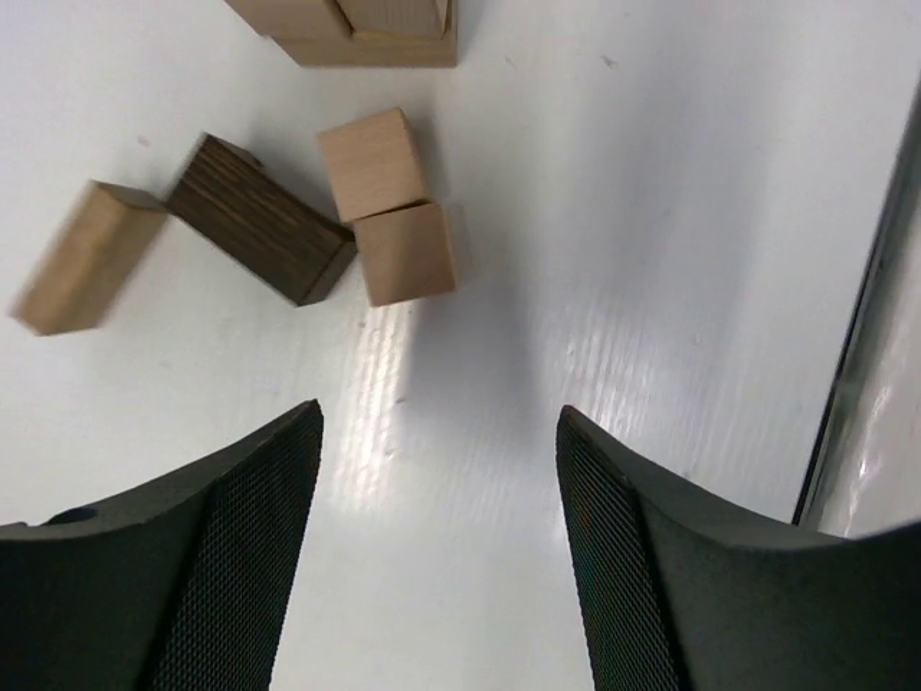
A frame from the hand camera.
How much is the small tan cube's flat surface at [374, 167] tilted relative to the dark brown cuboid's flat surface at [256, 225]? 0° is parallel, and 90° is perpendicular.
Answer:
0°
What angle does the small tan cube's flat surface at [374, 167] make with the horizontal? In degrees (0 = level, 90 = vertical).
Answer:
0°
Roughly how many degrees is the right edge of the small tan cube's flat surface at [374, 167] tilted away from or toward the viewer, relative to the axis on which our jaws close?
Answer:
toward by 4°
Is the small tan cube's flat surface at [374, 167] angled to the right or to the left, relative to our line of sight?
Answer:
left
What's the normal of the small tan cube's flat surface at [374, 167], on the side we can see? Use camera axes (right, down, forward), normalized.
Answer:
[-0.07, 0.15, -0.99]
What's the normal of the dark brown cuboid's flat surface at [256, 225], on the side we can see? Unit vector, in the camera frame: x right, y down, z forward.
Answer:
[-0.07, 0.15, -0.99]
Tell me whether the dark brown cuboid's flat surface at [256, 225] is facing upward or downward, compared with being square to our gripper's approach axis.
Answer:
up
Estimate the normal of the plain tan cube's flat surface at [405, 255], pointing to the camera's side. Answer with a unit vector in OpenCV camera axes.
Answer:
[-0.03, 0.15, -0.99]
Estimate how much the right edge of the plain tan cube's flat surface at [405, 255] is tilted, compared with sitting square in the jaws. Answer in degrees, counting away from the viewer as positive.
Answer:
-2
